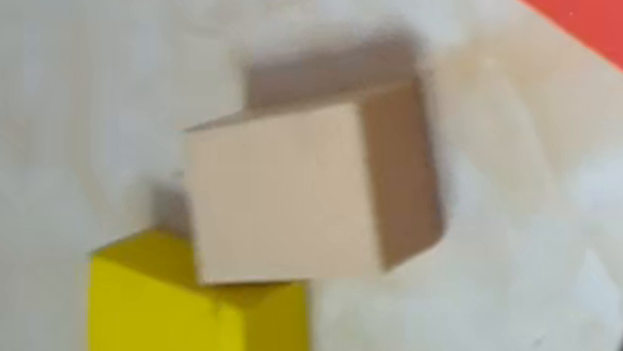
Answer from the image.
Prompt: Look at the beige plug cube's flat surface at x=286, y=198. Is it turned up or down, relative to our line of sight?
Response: down

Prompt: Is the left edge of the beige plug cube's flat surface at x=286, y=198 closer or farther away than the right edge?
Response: farther away

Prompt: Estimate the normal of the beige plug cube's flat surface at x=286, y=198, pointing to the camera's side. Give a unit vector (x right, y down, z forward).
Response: [-0.78, 0.28, -0.56]

